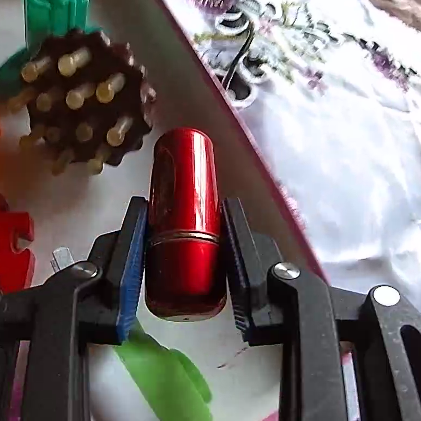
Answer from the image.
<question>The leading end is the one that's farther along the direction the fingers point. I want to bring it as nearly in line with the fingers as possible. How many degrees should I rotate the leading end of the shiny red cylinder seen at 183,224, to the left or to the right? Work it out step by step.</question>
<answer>Ends: upper 182,127; lower 185,320
Axis, lower to upper (right, down, forward): x=-0.06, y=-0.88, z=0.47
Fingers: x=-0.08, y=-0.52, z=0.85
Result: Turn it 1 degree to the right.</answer>
